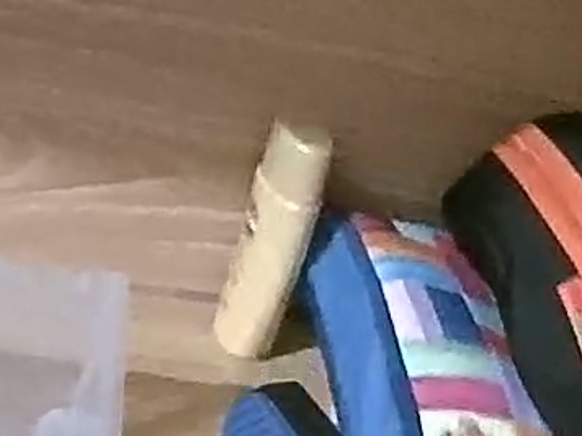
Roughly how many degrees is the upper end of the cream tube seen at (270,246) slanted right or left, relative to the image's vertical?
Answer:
16 degrees right
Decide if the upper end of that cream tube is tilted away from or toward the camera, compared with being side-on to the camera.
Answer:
toward the camera
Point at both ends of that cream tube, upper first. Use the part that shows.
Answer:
(303,124) and (233,366)
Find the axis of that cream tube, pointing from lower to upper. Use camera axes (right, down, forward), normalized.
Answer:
(0.25, -0.87, -0.43)
